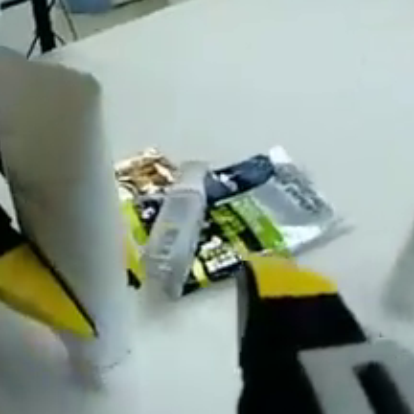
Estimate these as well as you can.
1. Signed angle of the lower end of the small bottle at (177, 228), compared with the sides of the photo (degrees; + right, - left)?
-16
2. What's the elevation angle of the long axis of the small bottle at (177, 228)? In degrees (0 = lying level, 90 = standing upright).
2 deg
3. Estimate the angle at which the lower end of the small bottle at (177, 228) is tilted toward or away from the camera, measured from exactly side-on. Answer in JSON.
{"direction": "toward", "degrees": 46}
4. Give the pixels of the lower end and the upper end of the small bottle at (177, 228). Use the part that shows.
(157, 295) and (195, 161)
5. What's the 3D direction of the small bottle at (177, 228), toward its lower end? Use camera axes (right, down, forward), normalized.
(-0.12, 0.65, -0.75)
